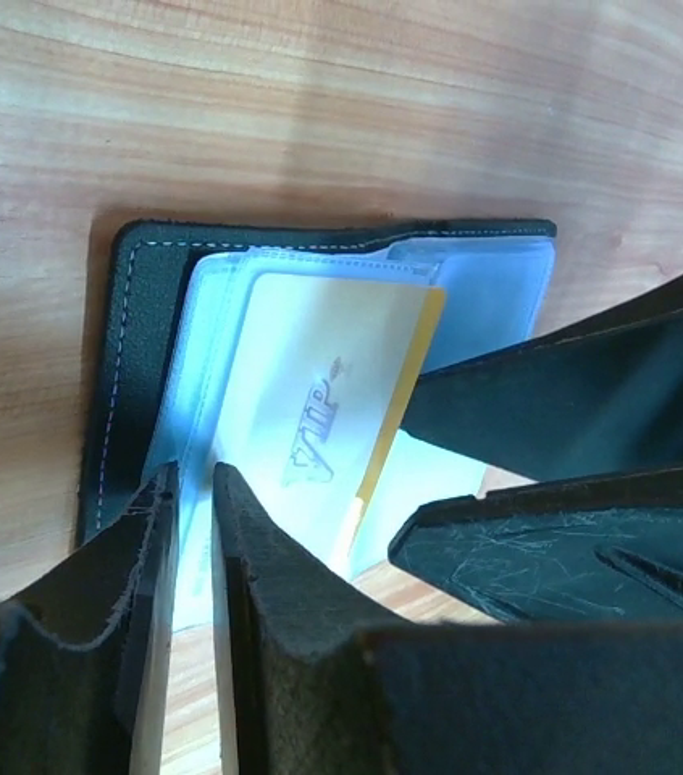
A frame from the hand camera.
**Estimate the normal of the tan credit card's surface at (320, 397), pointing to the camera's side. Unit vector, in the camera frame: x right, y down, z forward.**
[0.64, 0.37, -0.67]

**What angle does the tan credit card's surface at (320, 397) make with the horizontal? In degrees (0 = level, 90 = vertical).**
8°

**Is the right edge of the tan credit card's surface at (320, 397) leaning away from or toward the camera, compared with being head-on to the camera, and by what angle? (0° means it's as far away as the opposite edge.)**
42° away

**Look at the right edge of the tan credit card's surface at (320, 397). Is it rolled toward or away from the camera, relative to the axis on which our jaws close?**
away

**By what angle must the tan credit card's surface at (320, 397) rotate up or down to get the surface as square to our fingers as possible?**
turn it 26° down

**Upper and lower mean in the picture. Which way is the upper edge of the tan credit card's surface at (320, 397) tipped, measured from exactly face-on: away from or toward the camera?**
toward

